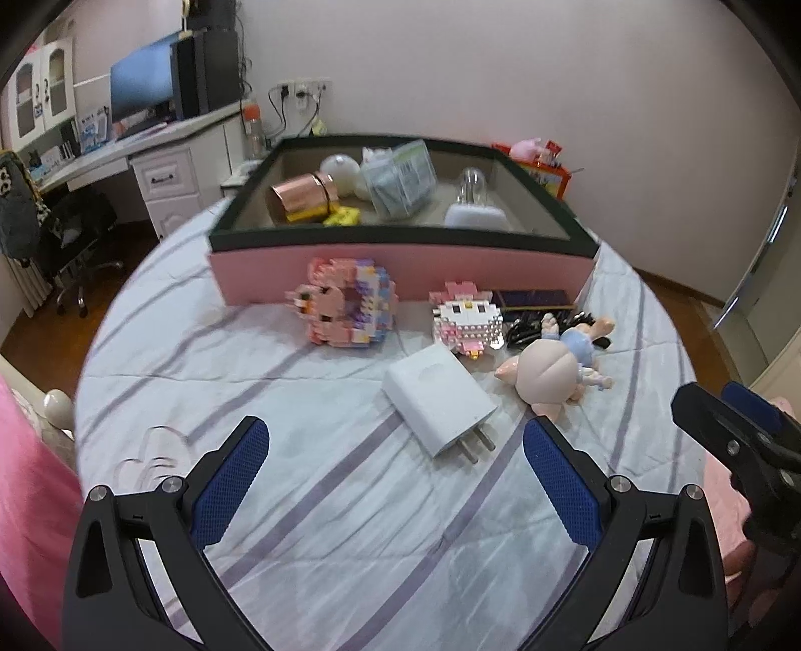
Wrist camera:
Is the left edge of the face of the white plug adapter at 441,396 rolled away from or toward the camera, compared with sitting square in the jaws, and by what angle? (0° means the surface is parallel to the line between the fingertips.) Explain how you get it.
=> Normal (right, down, forward): (0.12, -0.66, -0.74)
Line between the fingertips: (1.00, 0.01, 0.04)
Result: 5 degrees toward the camera.
